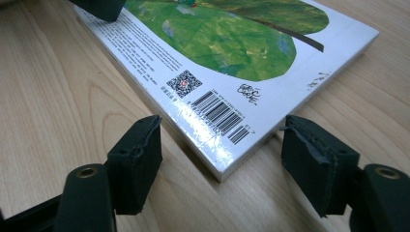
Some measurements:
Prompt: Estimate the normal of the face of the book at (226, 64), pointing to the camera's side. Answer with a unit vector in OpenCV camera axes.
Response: x=-0.09, y=-0.49, z=-0.87

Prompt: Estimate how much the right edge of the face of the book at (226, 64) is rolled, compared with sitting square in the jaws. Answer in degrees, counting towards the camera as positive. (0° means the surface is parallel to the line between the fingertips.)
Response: 6

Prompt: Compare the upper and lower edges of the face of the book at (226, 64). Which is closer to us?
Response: Lower.

